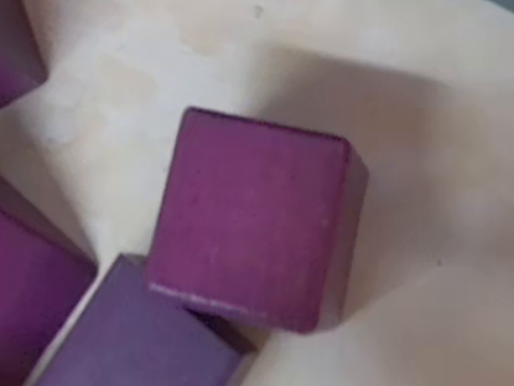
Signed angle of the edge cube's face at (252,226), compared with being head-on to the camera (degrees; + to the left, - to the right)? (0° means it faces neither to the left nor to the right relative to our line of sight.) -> 14
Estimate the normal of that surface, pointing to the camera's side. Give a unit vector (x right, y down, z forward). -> (-0.24, -0.12, -0.96)
